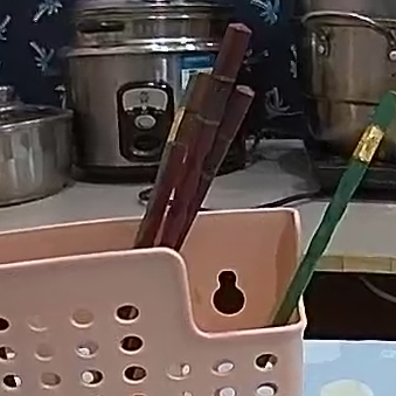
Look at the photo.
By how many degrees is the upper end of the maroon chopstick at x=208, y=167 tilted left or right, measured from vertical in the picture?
right by 27 degrees
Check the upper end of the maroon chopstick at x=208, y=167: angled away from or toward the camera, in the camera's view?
toward
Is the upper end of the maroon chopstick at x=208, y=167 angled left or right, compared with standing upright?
right
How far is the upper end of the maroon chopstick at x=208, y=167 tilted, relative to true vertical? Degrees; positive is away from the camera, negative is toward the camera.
-10
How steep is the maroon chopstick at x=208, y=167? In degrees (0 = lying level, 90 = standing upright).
60 degrees
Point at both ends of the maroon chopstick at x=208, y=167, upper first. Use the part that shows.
x=250, y=88 and x=168, y=248
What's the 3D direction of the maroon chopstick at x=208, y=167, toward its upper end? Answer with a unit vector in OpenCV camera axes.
(0.41, -0.84, -0.35)
